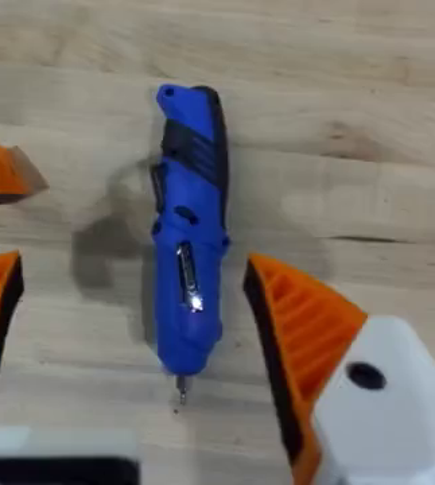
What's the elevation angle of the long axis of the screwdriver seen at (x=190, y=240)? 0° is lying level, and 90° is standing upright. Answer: 2 degrees.
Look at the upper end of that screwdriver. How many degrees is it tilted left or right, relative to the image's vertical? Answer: Right by 4 degrees.
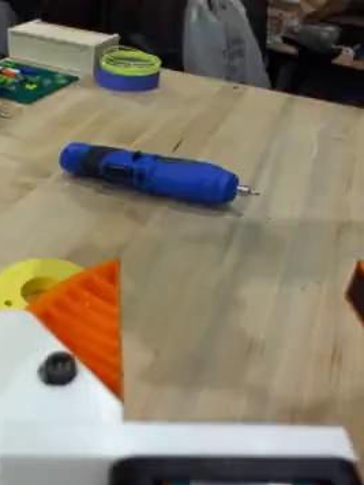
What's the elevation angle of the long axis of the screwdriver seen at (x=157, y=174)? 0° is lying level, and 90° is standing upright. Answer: 1 degree.
